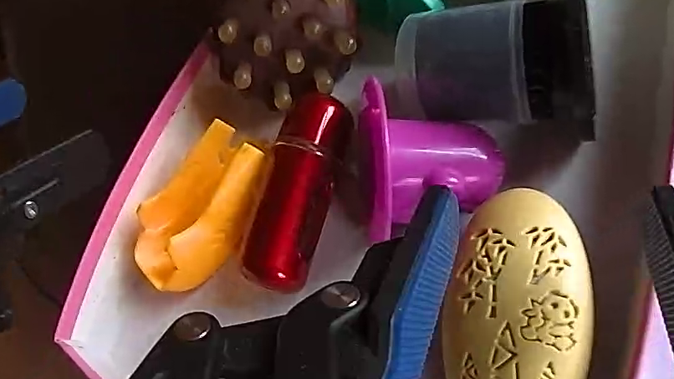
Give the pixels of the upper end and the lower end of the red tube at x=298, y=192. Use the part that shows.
x=332, y=97 and x=270, y=289
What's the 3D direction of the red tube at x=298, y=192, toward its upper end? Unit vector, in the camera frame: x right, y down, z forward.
x=0.30, y=-0.91, z=0.28
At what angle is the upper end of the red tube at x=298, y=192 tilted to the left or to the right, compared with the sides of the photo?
18° right
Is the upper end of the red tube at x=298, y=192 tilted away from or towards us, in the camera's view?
away
